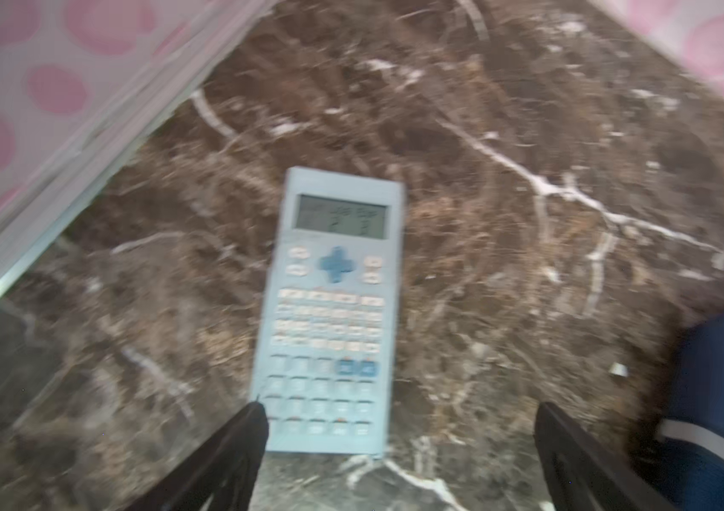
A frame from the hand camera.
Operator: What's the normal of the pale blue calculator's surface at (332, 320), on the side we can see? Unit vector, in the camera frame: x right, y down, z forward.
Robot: [0.02, -0.20, -0.98]
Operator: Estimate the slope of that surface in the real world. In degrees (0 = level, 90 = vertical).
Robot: 0°
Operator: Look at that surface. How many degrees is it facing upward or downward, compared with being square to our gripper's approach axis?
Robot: 38° upward
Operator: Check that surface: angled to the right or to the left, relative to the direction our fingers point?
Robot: to the right
